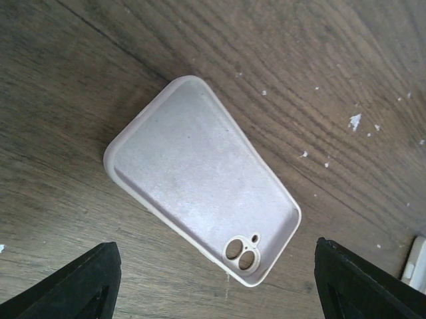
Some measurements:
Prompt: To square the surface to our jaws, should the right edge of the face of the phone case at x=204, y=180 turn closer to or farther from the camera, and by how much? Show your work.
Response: Normal (right, down, forward): (0.50, 0.14, -0.86)
Line between the fingertips: (1.00, -0.01, -0.02)
Result: turn it 31° closer to the camera

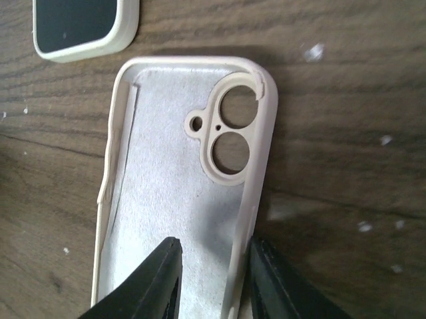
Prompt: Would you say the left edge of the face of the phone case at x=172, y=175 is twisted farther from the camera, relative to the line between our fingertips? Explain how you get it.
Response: Normal (right, down, forward): (-0.49, 0.06, -0.87)
Line between the fingertips: (1.00, 0.00, -0.01)
Result: yes

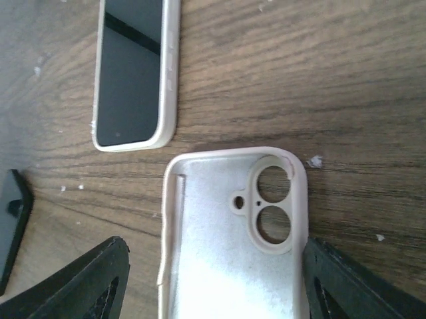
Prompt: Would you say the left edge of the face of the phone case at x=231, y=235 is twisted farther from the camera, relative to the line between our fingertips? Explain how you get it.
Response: Normal (right, down, forward): (-0.59, -0.08, -0.80)
Line between the fingertips: (1.00, 0.00, -0.01)
Result: yes

